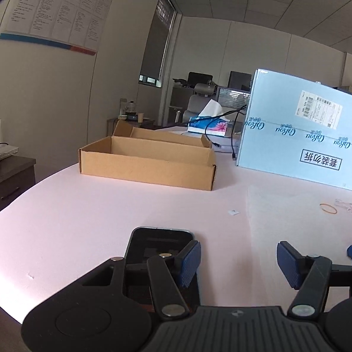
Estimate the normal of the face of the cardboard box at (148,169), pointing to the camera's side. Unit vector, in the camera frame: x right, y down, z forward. (-0.11, 0.36, -0.93)
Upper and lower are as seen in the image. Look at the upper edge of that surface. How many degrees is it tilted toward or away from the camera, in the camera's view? Toward the camera by 20°
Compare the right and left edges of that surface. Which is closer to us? The right edge
